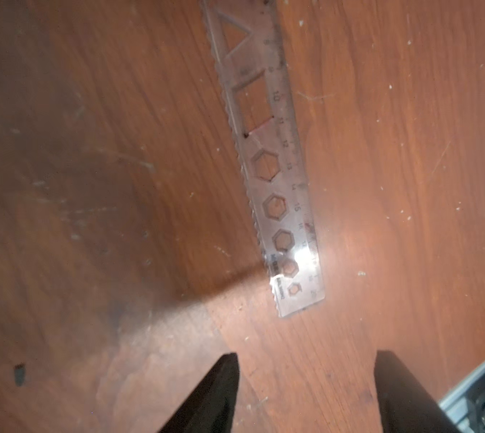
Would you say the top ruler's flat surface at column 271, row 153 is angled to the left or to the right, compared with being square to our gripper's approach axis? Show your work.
Normal (right, down, forward): [0.12, 0.22, -0.97]
Fingers: [0.24, -0.43, 0.87]
Result: to the right
